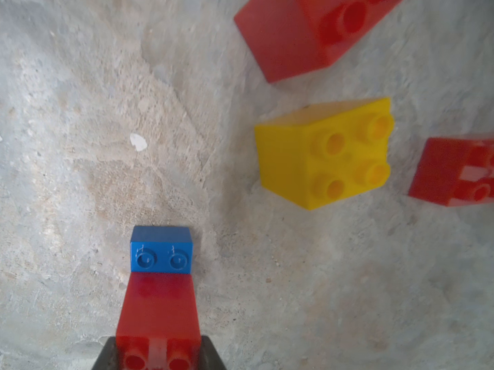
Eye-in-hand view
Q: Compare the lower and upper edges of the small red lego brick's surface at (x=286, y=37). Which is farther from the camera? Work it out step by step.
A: Normal (right, down, forward): x=-0.71, y=0.65, z=-0.28
Result: The lower edge.
